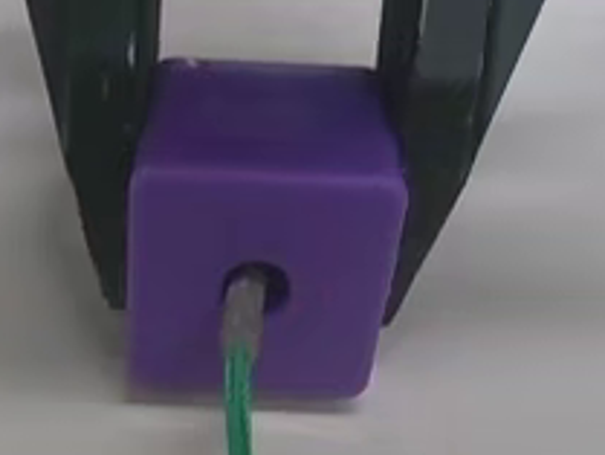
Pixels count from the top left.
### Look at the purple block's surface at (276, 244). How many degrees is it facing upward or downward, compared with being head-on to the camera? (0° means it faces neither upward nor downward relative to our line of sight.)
28° downward.

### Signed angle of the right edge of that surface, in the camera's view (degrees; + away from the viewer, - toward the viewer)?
1

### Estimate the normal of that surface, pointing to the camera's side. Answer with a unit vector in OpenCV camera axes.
(0.04, 0.45, -0.89)

